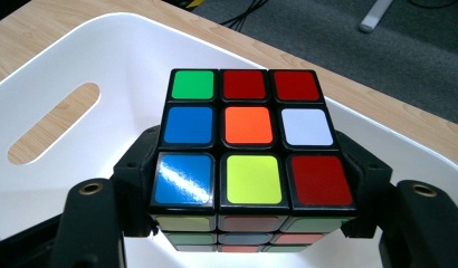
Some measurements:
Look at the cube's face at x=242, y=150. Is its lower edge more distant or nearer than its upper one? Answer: nearer
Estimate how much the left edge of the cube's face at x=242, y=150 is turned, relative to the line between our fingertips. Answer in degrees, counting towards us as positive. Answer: -1
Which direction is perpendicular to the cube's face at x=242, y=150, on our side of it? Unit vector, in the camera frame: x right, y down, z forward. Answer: (0.02, -0.54, -0.84)
